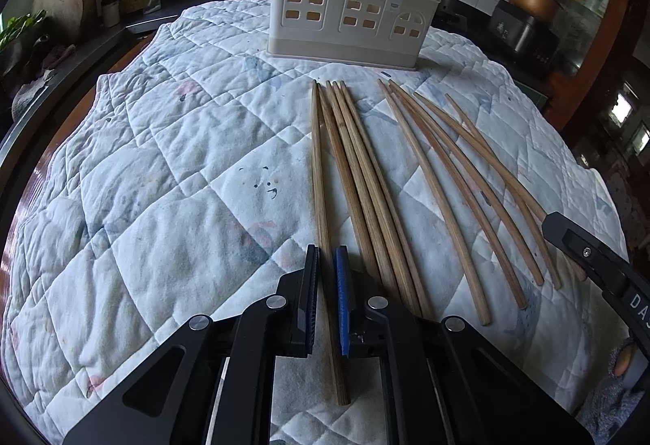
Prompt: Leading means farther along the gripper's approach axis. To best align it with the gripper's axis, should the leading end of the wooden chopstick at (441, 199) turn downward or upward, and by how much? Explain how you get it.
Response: Ends: upper (377, 80); lower (485, 325)
Axis, lower to upper (right, down, forward): (-0.16, -0.87, 0.46)
Fingers: (0.00, -0.39, 0.92)
Result: turn it 40 deg downward

